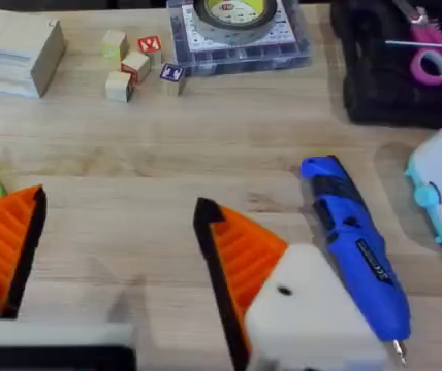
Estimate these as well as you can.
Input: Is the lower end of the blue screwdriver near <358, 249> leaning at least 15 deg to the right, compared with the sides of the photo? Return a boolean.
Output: True
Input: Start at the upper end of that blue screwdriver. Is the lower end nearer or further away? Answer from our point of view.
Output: Nearer.
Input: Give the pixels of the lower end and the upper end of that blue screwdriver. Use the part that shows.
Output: <407, 363> and <317, 154>
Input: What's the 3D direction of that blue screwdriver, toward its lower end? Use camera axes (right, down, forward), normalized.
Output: (0.23, 0.88, -0.43)
